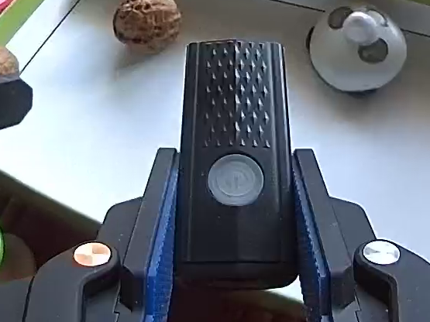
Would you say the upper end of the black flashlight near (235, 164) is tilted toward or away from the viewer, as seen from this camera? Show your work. Ends: upper (235, 39); lower (236, 288)
Axis, lower to upper (right, down, forward): [0.02, -0.91, 0.41]
Result: away
